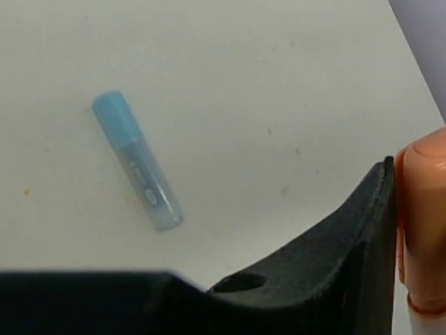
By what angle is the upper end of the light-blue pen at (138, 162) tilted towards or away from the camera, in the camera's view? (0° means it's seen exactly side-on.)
away by 8°
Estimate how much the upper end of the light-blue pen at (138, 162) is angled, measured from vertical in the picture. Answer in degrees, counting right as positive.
-27
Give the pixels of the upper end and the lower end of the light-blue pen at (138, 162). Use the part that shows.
(103, 94) and (172, 227)
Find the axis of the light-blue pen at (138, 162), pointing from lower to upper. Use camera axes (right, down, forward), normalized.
(-0.44, -0.90, 0.07)
